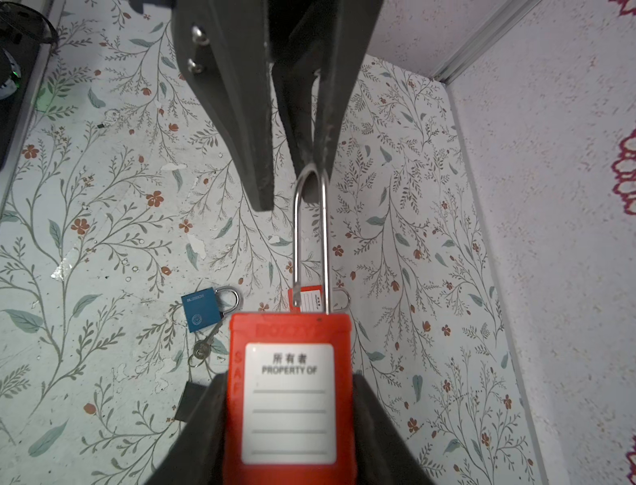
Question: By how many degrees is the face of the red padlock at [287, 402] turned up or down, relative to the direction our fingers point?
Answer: Up by 39 deg.

